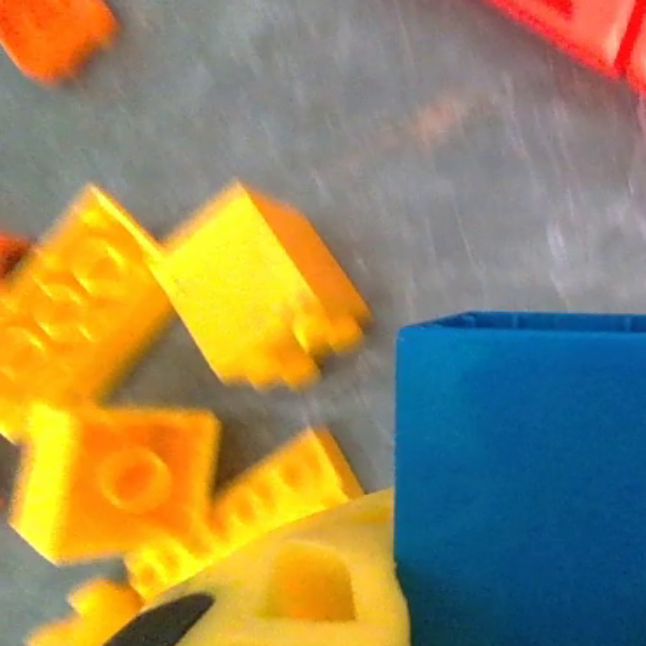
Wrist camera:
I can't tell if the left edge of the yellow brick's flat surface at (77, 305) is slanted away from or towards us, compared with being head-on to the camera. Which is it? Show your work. Normal (right, down, forward): [-0.45, -0.08, -0.89]
Result: Away.
